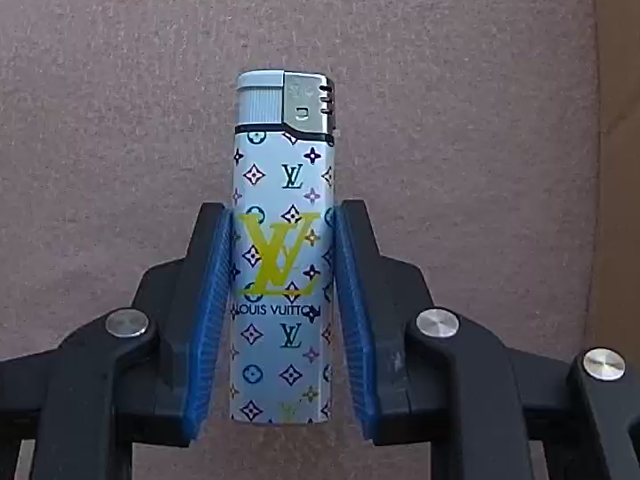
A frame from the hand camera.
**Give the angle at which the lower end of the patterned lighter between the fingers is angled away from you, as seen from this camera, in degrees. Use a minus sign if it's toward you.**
-1

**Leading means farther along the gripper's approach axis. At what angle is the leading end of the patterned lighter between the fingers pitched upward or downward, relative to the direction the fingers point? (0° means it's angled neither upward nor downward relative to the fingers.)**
57 deg up

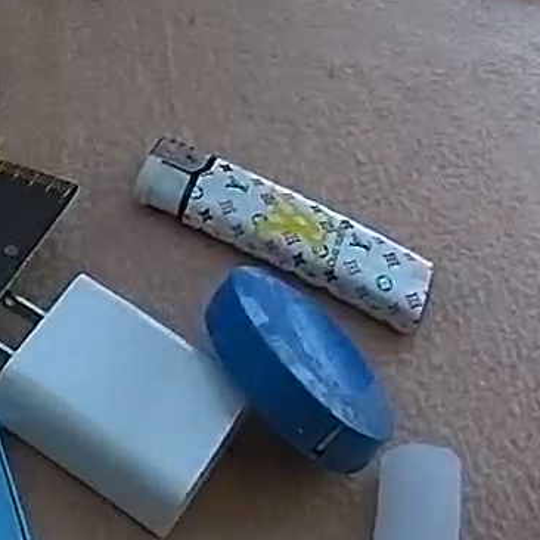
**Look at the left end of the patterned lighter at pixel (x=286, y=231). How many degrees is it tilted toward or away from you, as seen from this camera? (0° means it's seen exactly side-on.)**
4 deg away

